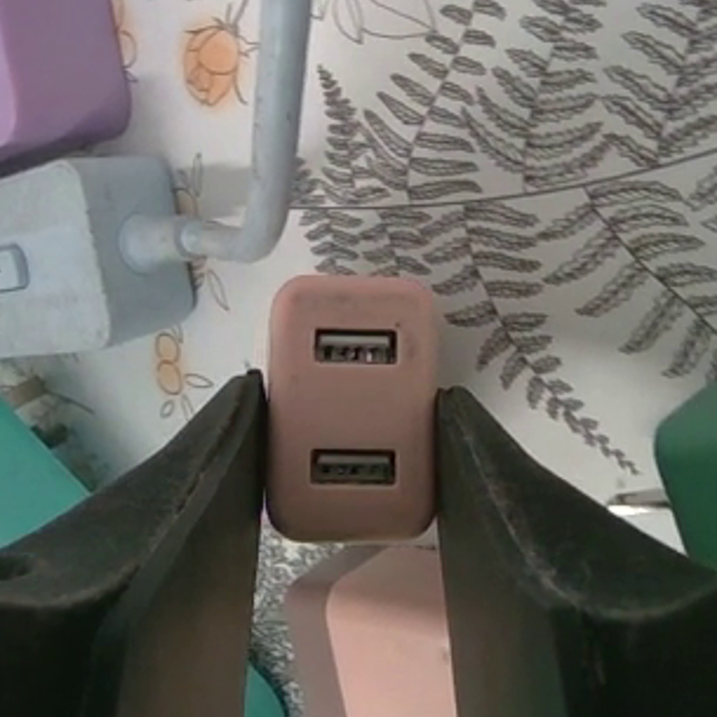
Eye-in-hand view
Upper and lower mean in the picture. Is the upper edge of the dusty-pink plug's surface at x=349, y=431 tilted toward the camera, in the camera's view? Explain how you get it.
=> Normal (right, down, forward): x=0.07, y=0.14, z=-0.99
Result: Yes.
